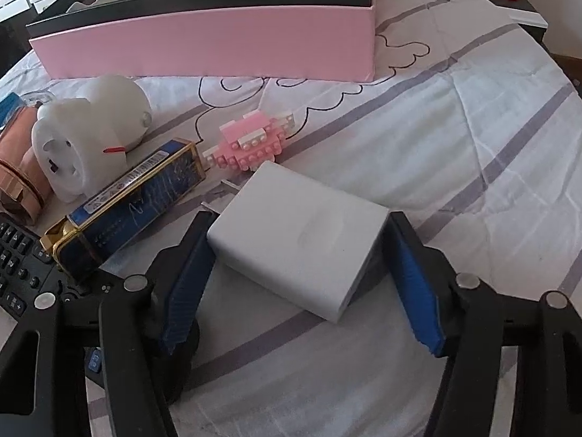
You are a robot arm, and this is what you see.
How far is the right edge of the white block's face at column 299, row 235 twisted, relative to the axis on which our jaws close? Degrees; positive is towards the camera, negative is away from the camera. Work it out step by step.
Normal (right, down, forward): (-0.10, -0.47, -0.88)
Line between the fingertips: (1.00, 0.00, -0.02)
Result: 5
